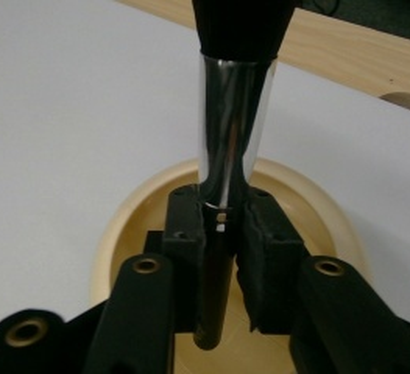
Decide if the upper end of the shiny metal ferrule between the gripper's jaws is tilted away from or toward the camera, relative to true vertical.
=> Away
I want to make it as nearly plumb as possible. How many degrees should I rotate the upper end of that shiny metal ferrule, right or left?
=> Turn it 13° left
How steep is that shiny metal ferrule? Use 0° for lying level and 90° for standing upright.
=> 67°
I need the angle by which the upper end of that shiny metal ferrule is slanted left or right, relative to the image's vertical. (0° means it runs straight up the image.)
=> 6° right
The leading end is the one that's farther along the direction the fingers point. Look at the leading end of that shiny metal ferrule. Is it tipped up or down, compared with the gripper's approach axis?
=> Down
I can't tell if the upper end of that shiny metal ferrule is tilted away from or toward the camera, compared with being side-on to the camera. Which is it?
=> Toward
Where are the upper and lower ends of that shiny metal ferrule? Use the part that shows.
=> (239, 57) and (221, 216)
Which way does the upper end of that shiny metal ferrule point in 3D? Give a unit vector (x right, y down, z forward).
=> x=0.05, y=-0.76, z=-0.65
